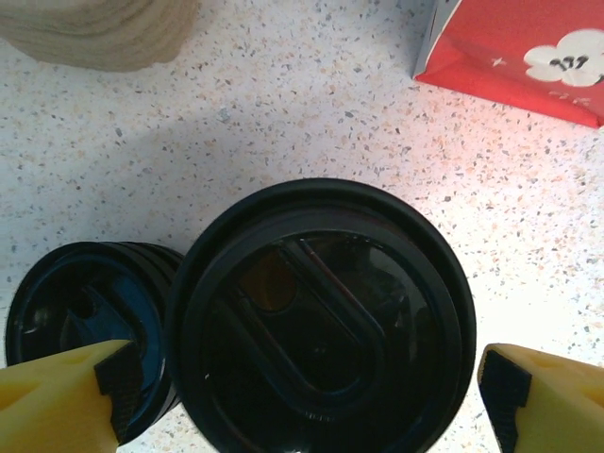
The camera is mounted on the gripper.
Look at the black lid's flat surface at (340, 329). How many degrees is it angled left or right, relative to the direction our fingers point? 3 deg right
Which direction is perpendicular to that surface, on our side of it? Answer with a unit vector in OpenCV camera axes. x=0.02, y=0.04, z=-1.00
